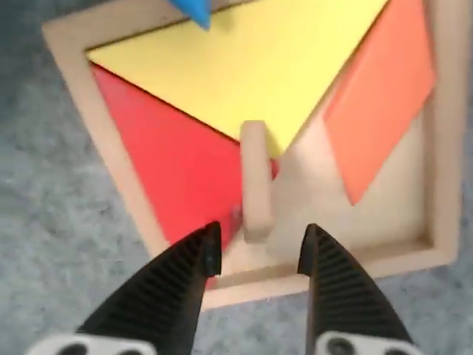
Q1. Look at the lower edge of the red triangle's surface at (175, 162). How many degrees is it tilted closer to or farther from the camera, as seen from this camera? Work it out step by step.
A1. Normal (right, down, forward): x=-0.02, y=0.43, z=-0.90
Result: 23 degrees farther

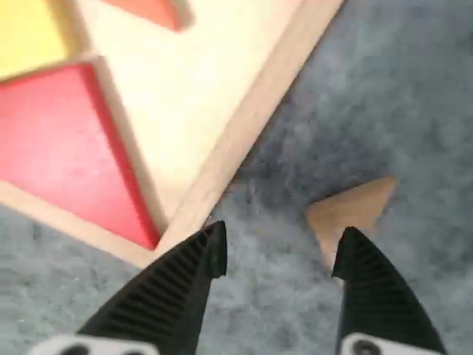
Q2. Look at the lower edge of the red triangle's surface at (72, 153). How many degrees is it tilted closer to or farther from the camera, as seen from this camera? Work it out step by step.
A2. Normal (right, down, forward): x=-0.06, y=0.33, z=-0.94
Result: 18 degrees farther

